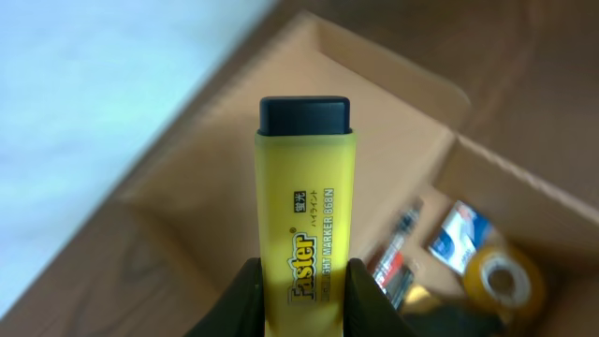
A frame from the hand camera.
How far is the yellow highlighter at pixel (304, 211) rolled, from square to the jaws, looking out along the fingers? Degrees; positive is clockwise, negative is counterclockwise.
0
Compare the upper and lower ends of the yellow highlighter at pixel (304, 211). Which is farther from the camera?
Lower.
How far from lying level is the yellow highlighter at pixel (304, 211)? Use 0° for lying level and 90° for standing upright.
38 deg.
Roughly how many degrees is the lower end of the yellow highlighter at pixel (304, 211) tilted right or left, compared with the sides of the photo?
Left by 1 deg.
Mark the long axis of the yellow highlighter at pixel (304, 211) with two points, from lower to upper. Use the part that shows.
(302, 336) and (307, 96)
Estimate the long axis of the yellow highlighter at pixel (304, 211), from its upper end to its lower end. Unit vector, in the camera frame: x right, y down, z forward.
x=-0.02, y=0.96, z=0.27
